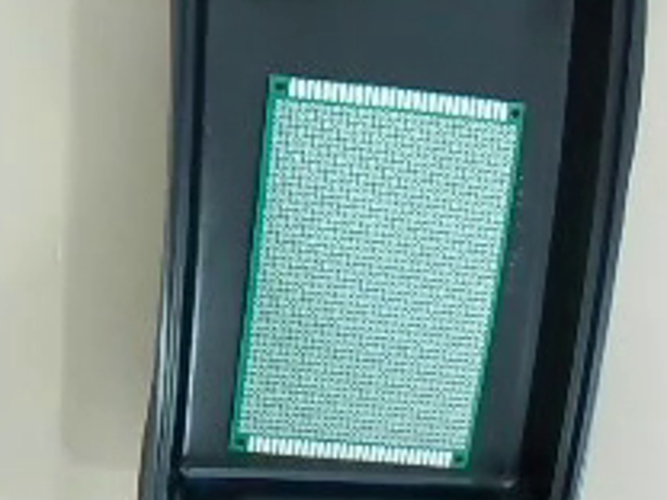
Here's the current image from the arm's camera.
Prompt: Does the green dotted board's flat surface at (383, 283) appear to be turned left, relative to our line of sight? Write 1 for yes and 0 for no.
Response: 0

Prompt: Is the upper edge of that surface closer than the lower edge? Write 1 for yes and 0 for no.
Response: 1

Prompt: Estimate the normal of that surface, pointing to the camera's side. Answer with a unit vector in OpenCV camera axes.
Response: [0.17, 0.22, -0.96]

